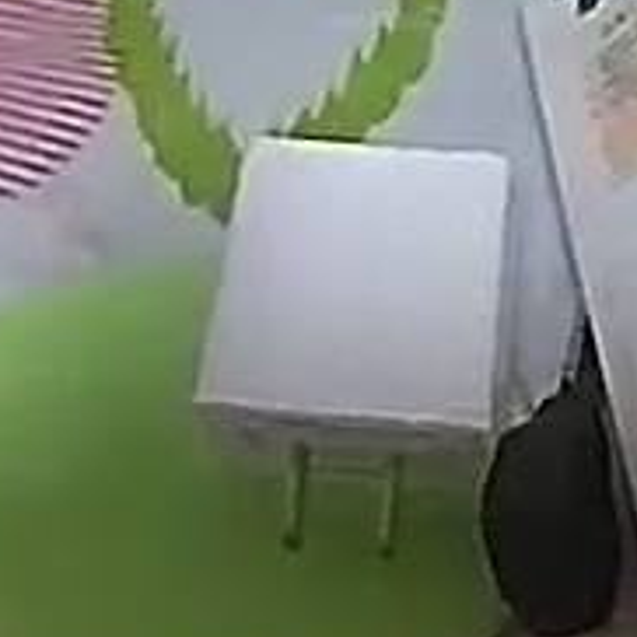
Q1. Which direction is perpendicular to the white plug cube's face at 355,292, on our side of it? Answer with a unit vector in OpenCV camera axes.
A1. x=-0.07, y=-0.46, z=-0.88

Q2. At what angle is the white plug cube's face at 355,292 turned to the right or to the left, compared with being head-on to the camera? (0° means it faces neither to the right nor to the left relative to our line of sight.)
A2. left by 4°

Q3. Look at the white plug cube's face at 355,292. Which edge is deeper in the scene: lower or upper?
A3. upper

